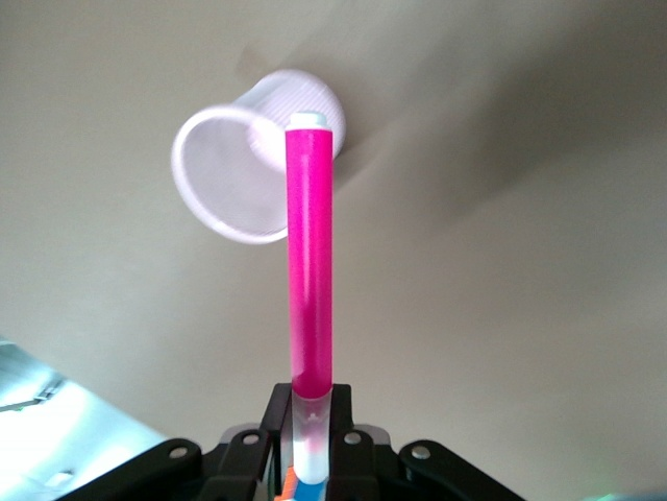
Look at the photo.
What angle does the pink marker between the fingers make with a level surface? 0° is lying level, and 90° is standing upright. 25°
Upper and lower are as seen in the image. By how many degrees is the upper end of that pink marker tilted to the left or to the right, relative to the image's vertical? 1° left
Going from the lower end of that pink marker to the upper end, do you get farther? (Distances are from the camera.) No
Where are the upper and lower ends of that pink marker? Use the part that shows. (309, 112) and (313, 483)
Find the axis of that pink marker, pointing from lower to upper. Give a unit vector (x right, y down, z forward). (0.00, -0.98, -0.20)
